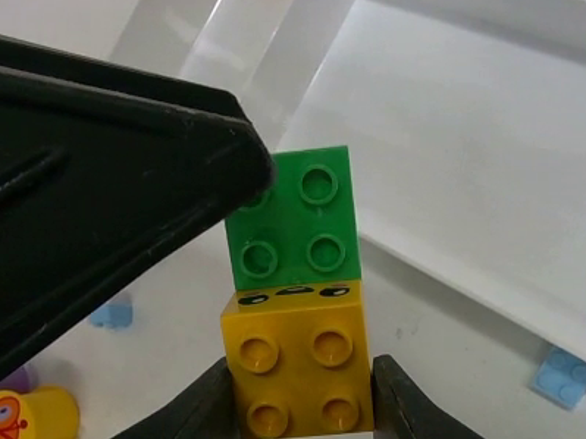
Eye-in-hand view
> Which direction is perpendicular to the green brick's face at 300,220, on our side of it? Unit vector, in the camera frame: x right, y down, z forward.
(-0.06, 0.08, -0.99)
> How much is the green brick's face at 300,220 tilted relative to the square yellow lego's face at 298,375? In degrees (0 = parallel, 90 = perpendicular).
3 degrees
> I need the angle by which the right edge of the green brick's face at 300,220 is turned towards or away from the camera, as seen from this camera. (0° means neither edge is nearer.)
Towards by 3 degrees
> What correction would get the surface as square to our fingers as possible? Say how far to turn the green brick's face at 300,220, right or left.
Turn it left by 1 degree
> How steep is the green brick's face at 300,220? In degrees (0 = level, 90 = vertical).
34 degrees
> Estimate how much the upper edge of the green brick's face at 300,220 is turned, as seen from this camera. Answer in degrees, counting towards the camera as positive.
5
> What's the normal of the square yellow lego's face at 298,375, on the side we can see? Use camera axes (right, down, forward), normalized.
(-0.11, 0.09, -0.99)
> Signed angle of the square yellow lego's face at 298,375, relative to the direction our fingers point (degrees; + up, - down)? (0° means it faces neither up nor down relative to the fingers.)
38
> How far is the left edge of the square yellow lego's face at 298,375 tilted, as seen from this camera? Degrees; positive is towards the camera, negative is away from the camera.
-6
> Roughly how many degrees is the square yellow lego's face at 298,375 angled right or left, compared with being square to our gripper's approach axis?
Left by 3 degrees
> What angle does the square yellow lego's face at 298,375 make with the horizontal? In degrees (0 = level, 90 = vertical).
32 degrees
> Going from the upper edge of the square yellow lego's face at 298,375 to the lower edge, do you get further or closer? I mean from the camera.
Further
